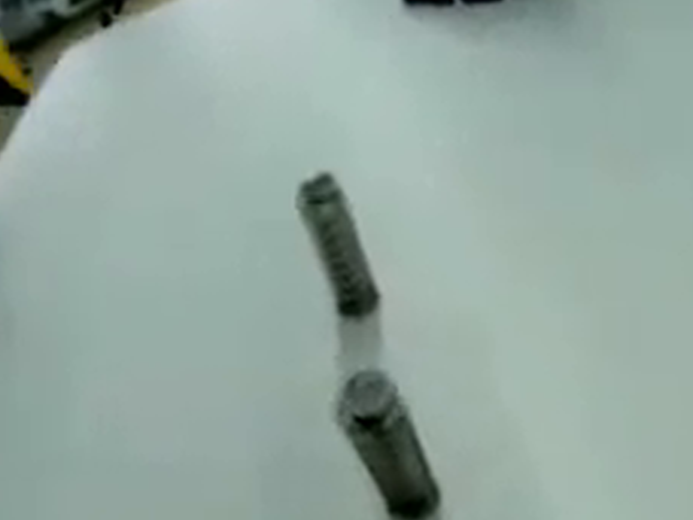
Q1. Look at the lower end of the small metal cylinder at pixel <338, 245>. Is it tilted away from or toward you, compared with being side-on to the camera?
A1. Away.

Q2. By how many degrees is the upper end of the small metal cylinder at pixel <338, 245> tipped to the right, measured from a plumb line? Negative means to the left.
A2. -1

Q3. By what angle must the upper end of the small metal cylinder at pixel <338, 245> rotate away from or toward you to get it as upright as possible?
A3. 0°.

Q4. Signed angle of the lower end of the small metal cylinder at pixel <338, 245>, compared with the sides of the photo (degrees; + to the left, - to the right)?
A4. -20

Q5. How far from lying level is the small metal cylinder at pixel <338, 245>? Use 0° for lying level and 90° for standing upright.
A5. 89°.

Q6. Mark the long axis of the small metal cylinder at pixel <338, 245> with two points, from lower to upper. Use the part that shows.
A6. <364, 314> and <313, 176>

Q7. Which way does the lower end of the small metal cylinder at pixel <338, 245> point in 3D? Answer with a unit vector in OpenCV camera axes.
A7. (0.27, 0.70, 0.66)

